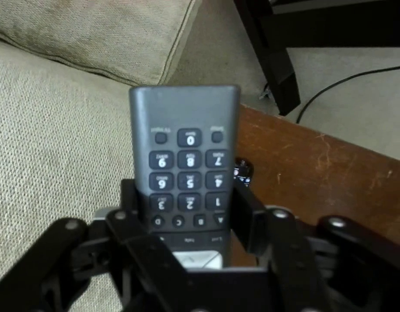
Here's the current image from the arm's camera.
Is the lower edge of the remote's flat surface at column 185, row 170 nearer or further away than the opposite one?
further away

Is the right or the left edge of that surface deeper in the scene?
right

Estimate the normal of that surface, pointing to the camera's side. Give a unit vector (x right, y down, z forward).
[0.24, 0.21, -0.95]

